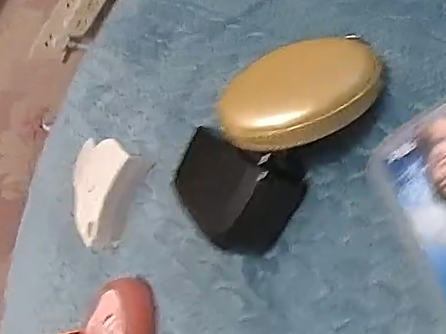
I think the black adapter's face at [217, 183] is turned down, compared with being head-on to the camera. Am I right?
No

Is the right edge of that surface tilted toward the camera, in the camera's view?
Yes

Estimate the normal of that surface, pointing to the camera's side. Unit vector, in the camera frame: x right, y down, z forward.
x=-0.79, y=-0.22, z=-0.57

